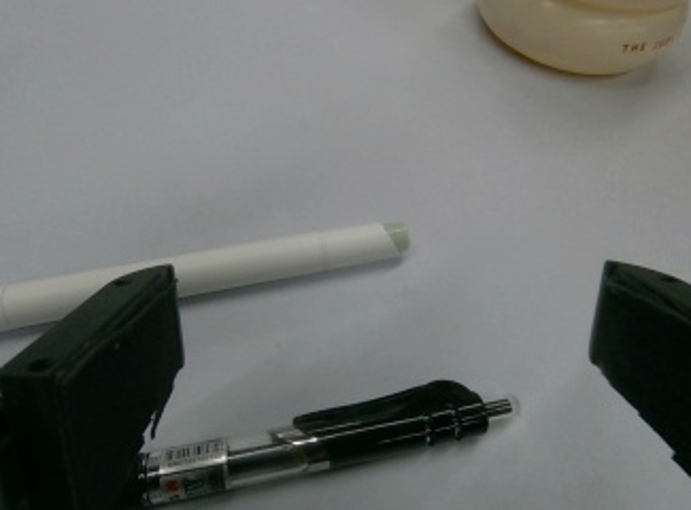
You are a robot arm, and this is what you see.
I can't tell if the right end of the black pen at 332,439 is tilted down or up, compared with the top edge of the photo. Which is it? Up
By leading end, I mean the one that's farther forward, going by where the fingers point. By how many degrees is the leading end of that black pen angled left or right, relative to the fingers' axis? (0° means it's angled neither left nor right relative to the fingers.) Right by 75 degrees
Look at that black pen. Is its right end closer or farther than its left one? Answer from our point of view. Farther
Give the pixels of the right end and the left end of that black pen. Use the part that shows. 512,393 and 138,488
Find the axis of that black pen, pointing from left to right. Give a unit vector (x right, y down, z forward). x=0.96, y=-0.16, z=0.24
